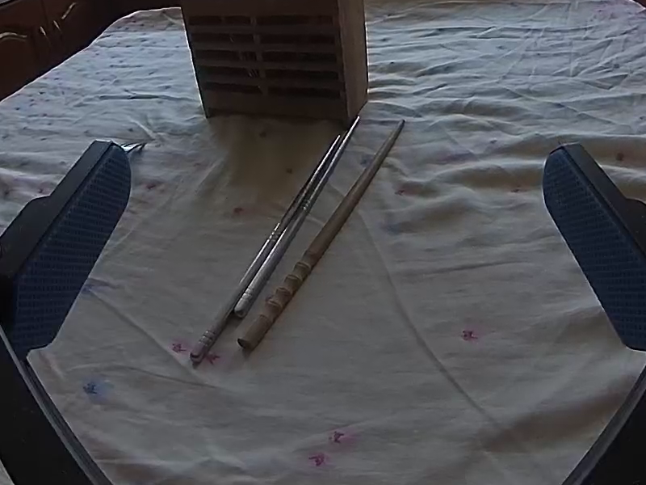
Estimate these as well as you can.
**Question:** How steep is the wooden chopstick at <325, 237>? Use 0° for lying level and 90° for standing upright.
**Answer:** 1 degree

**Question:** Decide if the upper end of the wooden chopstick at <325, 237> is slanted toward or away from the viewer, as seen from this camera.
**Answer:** away

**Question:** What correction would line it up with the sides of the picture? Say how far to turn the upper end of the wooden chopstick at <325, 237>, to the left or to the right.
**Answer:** turn it 35 degrees left

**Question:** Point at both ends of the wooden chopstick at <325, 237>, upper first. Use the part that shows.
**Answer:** <403, 120> and <242, 348>

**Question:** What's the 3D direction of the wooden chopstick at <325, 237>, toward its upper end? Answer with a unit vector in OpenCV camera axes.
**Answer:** [0.42, -0.62, 0.66]

